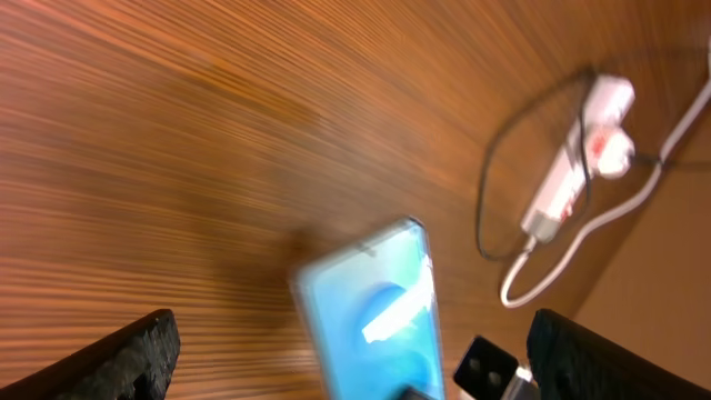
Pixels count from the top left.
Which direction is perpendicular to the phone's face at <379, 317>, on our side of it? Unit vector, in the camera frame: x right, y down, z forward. x=0.54, y=0.19, z=-0.82
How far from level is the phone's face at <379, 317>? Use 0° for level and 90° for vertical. 13 degrees
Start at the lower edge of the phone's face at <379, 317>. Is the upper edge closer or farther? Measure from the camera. Closer
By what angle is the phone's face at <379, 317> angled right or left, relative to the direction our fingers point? Right by 33 degrees
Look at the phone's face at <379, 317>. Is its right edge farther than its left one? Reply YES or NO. YES
